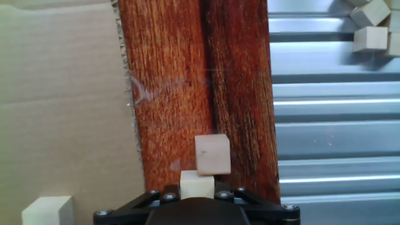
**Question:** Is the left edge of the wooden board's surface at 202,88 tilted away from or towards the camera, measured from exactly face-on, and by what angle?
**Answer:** 3 deg towards the camera

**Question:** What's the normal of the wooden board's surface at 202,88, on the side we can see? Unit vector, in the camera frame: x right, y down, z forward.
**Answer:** [0.05, 0.13, -0.99]

